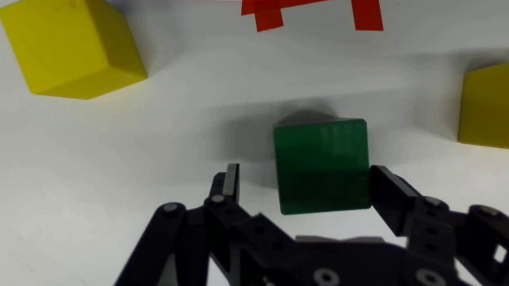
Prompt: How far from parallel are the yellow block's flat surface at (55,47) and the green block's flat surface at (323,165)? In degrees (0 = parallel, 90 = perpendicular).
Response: 2 deg

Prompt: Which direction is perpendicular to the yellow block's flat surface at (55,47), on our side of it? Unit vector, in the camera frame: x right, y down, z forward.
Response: (-0.02, 0.10, -0.99)

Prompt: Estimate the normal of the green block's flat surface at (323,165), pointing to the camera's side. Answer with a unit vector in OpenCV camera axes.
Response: (-0.05, 0.09, -0.99)

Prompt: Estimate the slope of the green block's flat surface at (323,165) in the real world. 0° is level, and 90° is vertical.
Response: 1 deg

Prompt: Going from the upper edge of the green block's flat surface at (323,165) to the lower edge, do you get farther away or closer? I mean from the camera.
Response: farther away

